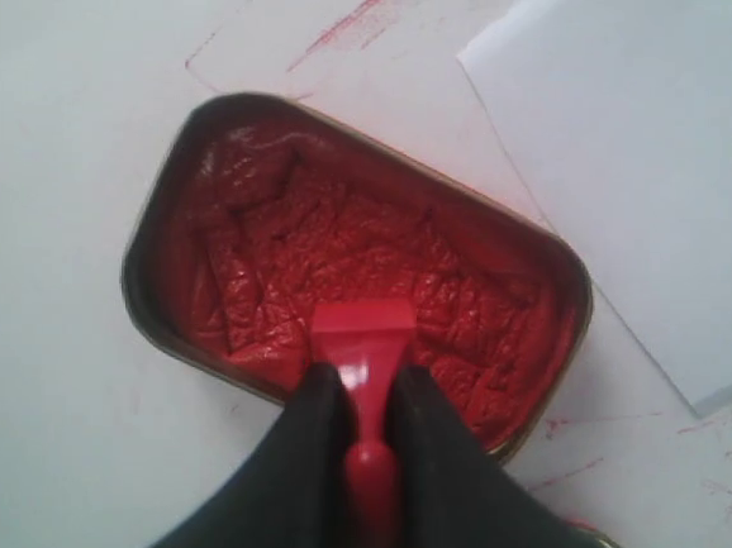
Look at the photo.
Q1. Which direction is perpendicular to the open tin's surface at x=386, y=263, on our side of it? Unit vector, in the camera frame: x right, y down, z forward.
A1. [-0.02, 0.13, -0.99]

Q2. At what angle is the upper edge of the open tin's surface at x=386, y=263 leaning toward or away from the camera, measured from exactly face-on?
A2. Toward the camera by 7°

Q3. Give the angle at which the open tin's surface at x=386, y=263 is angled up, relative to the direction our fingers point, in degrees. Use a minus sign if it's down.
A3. 13

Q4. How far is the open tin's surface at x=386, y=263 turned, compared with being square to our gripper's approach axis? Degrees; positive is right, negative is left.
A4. -2

